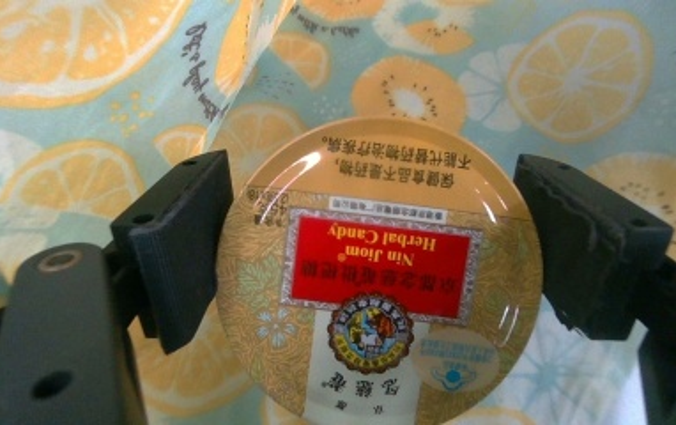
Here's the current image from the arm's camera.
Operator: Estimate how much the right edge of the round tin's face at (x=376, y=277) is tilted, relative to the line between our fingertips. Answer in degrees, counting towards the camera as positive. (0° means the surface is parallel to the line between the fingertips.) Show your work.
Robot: Normal (right, down, forward): x=-0.06, y=0.02, z=-1.00
Line between the fingertips: x=1.00, y=0.00, z=-0.02
Result: 2
